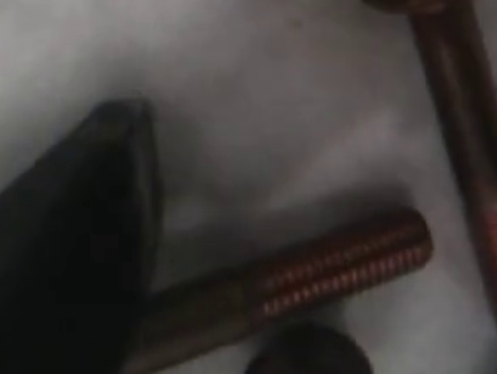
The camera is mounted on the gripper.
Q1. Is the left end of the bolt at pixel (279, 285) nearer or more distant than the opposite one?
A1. nearer

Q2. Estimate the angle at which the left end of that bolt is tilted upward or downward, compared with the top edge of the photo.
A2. downward by 21°

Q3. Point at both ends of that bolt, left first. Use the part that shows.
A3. (118, 346) and (427, 228)

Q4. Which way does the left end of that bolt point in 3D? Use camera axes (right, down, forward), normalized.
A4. [-0.94, 0.28, -0.16]

